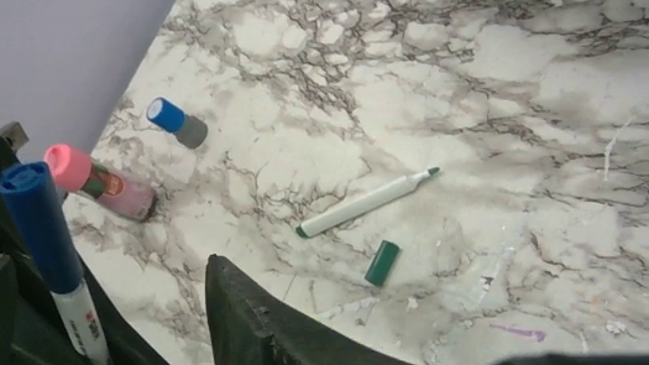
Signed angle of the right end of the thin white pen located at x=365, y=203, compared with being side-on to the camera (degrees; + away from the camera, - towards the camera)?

-15

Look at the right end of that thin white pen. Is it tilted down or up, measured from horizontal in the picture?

Up

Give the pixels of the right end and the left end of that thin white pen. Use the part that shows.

x=439, y=170 and x=297, y=233

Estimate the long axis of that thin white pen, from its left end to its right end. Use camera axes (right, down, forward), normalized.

[0.85, -0.43, -0.30]

